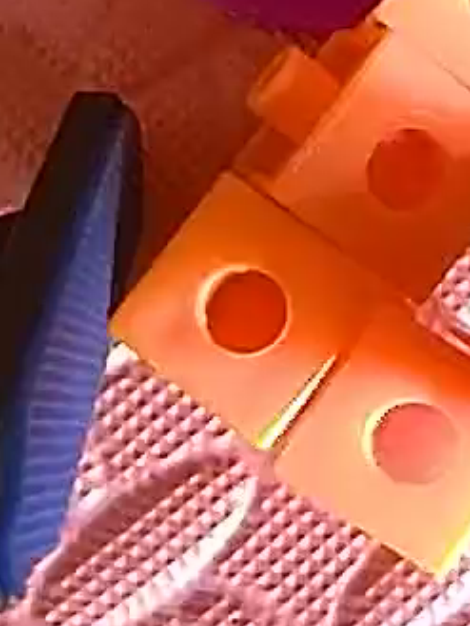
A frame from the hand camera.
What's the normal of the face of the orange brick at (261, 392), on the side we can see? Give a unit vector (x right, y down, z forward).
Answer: x=-0.09, y=0.10, z=-0.99
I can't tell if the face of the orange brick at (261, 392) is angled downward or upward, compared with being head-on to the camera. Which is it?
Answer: Downward.
